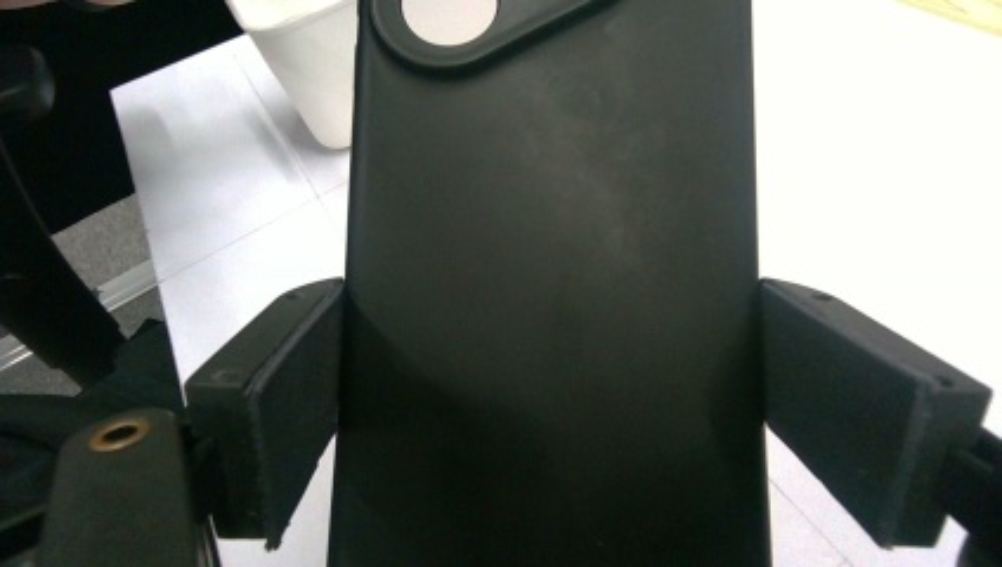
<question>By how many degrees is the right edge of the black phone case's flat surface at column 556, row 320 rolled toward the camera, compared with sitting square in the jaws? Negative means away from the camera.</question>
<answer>0</answer>
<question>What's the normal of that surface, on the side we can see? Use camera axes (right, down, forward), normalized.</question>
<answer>(0.01, -0.02, -1.00)</answer>
